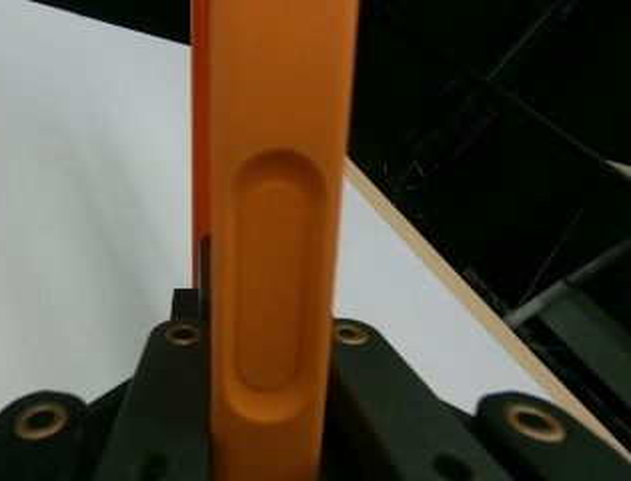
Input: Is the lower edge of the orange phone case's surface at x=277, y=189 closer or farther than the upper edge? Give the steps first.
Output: Normal (right, down, forward): x=0.18, y=0.32, z=-0.93
Result: Farther.
